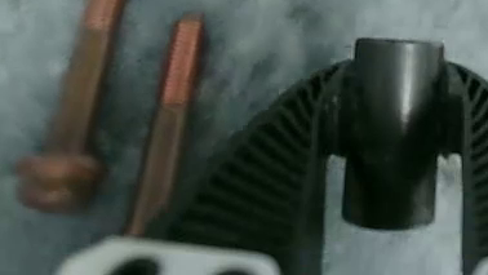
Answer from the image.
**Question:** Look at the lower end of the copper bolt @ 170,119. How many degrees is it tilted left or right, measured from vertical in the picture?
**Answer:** 13° left

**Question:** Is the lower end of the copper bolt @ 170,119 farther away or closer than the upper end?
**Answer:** closer

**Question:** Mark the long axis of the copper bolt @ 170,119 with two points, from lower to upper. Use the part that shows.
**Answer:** 143,236 and 194,14

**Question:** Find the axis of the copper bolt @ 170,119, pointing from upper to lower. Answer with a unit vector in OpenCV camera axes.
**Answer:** [-0.10, 0.94, -0.33]

